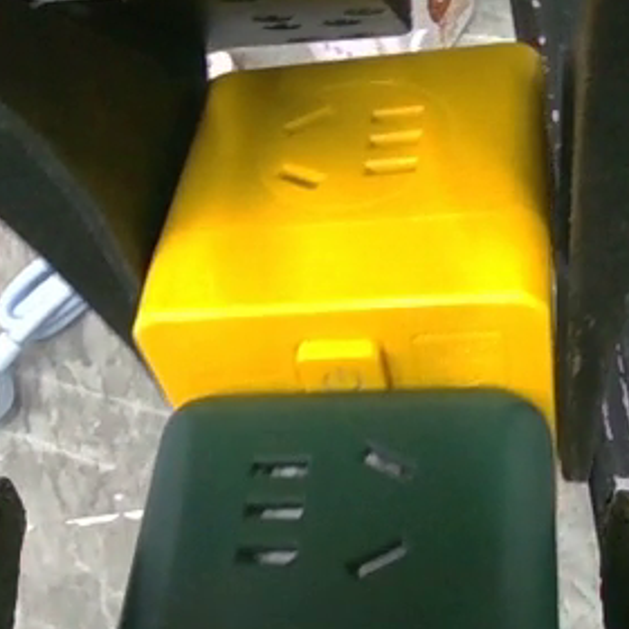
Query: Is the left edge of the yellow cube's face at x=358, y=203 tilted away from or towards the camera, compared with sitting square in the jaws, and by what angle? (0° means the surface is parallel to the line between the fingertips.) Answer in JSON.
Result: {"direction": "away", "degrees": 10}
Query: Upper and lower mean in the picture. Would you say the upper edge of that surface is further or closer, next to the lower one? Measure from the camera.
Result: further
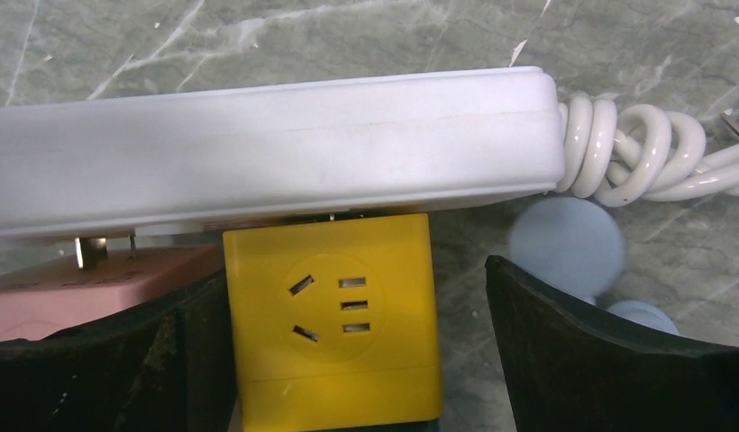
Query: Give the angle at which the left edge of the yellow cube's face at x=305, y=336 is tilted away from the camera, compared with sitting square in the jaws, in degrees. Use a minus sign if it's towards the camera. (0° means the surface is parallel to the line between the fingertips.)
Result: -2
